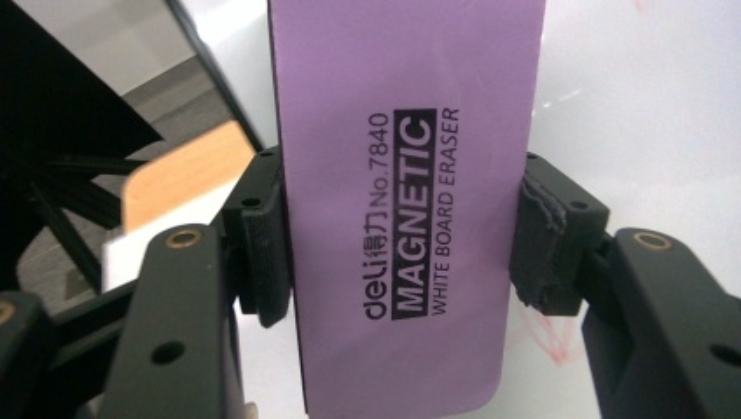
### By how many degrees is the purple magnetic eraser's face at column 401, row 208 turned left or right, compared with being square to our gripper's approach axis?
7° right.

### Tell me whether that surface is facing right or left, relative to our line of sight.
Right.

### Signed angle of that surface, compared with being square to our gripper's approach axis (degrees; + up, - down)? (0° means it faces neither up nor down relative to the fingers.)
-1

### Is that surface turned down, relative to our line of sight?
Yep.

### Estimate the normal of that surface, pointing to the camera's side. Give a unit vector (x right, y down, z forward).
x=0.13, y=0.31, z=-0.94

